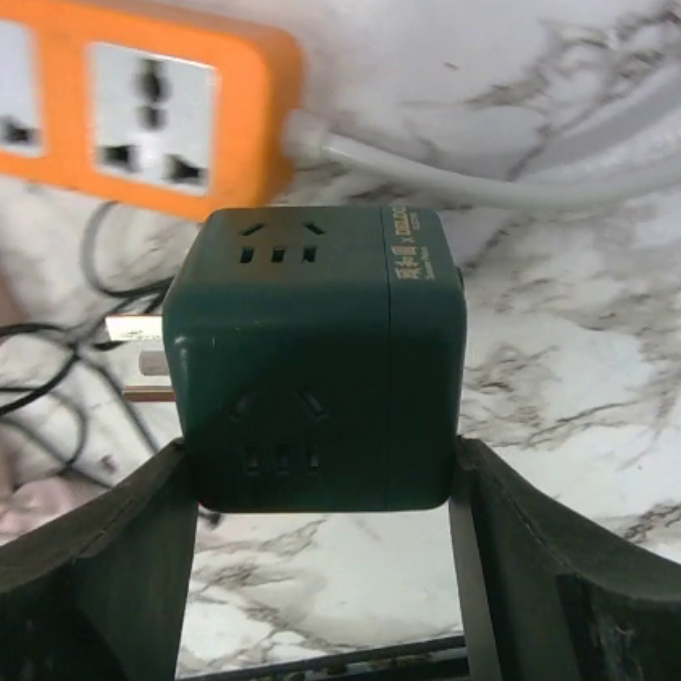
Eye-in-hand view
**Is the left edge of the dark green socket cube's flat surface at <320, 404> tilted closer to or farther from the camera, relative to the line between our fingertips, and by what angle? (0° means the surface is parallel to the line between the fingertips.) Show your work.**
Normal (right, down, forward): (-0.01, 0.48, -0.87)
Line between the fingertips: (1.00, -0.02, -0.04)
Result: Closer by 1°.

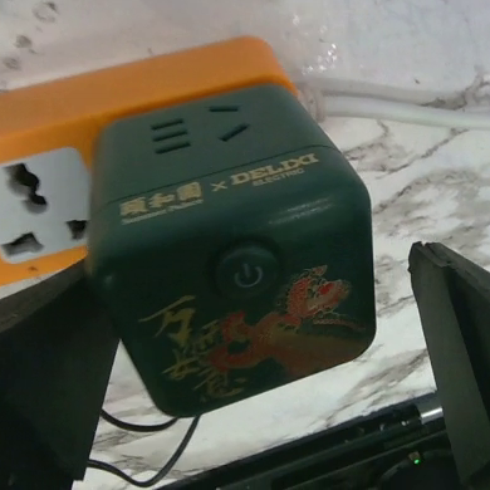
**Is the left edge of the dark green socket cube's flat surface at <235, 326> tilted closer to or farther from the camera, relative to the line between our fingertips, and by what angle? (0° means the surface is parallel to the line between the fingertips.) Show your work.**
Normal (right, down, forward): (0.18, 0.59, -0.79)
Line between the fingertips: (0.99, -0.01, -0.12)
Result: Closer by 16°.

